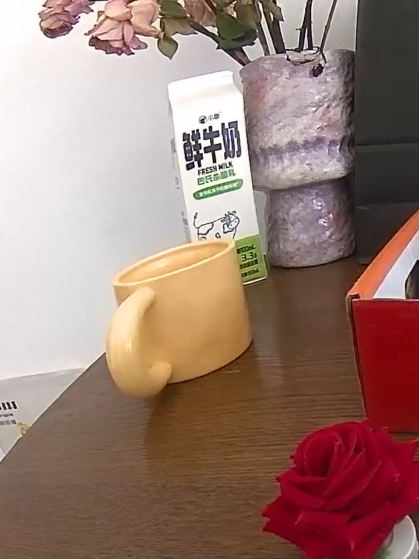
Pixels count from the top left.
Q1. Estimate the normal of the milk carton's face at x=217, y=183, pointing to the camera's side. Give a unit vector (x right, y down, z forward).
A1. x=0.16, y=0.19, z=-0.97

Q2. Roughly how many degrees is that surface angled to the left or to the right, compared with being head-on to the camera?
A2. Right by 9°

